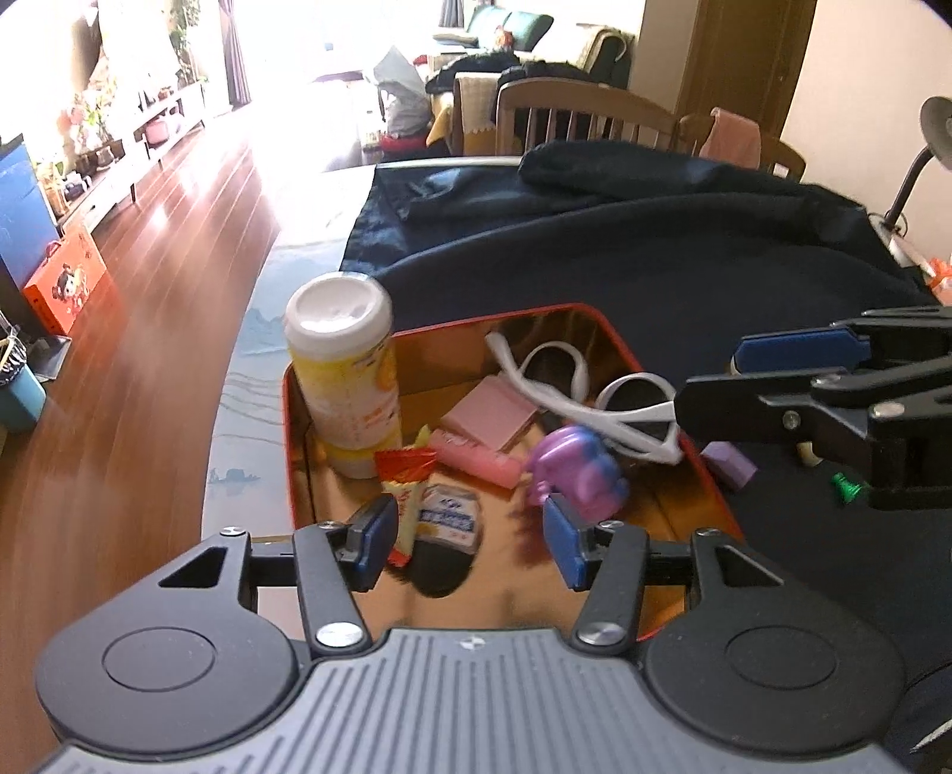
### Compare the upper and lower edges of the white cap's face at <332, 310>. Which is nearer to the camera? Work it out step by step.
Normal (right, down, forward): [0.10, -0.60, -0.80]
Result: Lower.

